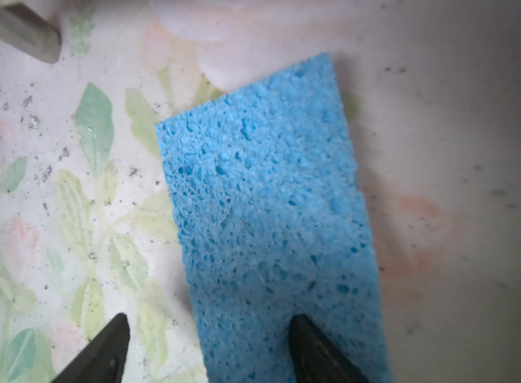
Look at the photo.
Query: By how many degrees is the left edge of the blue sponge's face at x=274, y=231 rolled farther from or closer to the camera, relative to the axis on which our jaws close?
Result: 17° farther
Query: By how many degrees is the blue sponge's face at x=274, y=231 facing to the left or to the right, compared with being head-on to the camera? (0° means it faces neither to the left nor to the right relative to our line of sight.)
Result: 0°
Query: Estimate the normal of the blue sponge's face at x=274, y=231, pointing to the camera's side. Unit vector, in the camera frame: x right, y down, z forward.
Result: x=-0.05, y=-0.05, z=-1.00
